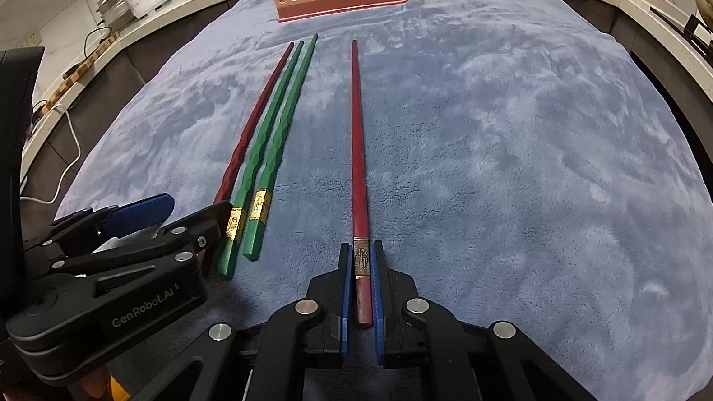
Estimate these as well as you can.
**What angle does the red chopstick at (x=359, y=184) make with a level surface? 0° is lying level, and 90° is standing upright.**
2°

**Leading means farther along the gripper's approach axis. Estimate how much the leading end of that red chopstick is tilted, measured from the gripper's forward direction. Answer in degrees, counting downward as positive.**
-38

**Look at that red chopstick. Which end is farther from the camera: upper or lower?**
the upper end

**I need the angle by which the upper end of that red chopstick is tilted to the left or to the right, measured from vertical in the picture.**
2° to the left

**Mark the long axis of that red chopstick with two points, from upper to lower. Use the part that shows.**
(x=354, y=40) and (x=364, y=327)

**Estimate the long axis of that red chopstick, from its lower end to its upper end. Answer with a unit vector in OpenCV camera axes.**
[-0.02, -0.83, 0.56]

